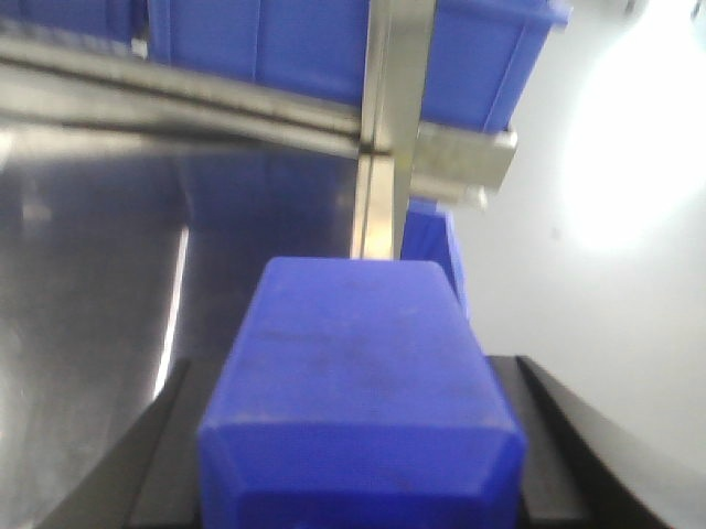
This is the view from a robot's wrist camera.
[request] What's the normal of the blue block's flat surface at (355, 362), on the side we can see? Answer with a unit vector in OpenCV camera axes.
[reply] (0.01, -0.93, -0.37)
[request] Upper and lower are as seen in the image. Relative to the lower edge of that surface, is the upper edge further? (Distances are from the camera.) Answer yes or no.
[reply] Yes
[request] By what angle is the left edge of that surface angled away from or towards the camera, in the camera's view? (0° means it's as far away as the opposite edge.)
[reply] 1 degree towards the camera
